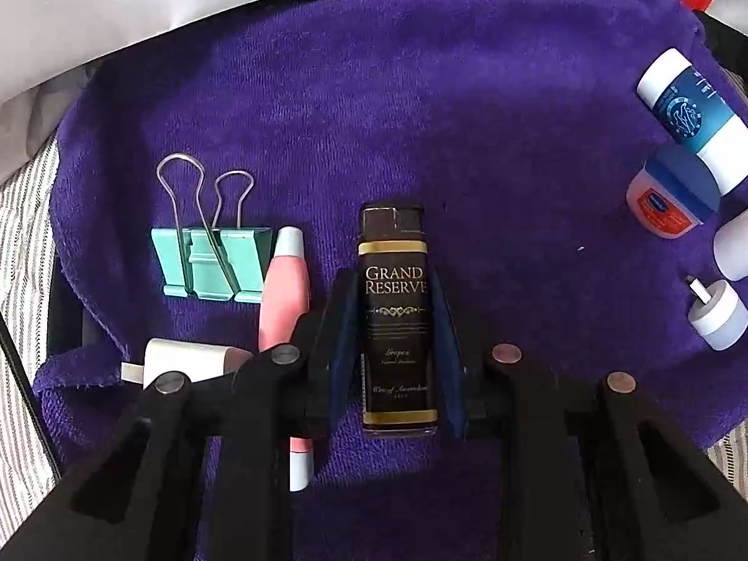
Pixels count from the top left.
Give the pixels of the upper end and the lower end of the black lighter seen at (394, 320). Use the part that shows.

(390, 202) and (398, 437)

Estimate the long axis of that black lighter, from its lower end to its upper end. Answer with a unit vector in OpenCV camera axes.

(-0.01, -0.97, 0.25)

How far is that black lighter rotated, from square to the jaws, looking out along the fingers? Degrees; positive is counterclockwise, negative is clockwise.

2

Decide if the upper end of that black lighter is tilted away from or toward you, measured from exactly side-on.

away from me

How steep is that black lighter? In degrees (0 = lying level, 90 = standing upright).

0°

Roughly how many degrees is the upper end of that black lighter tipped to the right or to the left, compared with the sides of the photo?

2° to the left

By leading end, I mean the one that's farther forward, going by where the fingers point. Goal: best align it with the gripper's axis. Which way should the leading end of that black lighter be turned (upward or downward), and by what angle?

turn it 46° downward

